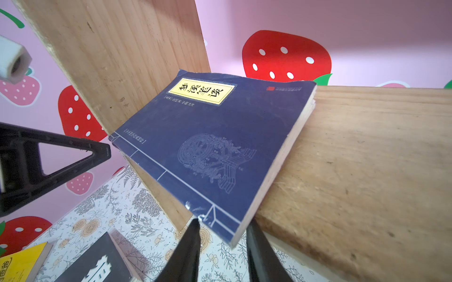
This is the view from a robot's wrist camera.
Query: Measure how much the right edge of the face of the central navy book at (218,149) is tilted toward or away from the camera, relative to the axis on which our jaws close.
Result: 16 deg toward the camera
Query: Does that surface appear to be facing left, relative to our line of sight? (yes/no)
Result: Yes
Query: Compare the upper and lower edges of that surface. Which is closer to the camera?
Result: The lower edge
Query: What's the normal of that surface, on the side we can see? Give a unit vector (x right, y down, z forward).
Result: x=-0.26, y=-0.67, z=-0.70
